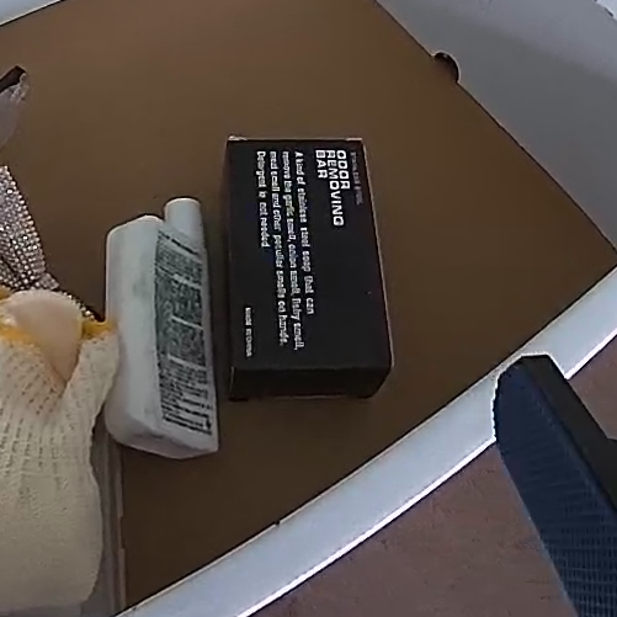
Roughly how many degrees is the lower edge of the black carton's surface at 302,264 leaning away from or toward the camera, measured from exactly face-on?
28 degrees toward
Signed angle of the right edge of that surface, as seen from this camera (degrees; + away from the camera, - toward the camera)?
7
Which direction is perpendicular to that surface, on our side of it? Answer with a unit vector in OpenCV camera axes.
[0.12, -0.42, -0.90]
